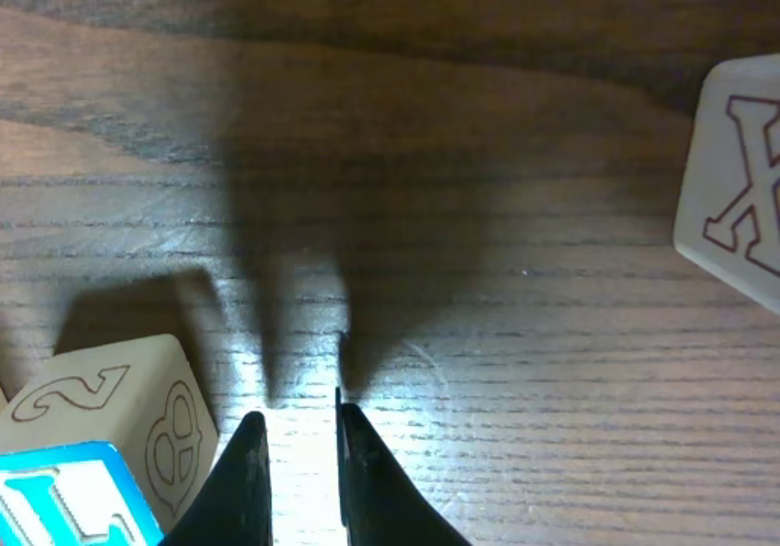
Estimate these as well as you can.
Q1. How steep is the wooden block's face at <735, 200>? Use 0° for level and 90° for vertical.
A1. 88°

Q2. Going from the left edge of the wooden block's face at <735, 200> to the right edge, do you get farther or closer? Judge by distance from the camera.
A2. closer

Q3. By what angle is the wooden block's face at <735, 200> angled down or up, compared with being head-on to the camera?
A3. down by 4°

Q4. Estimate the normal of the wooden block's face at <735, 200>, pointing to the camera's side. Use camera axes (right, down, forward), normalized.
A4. x=-1.00, y=0.06, z=-0.03

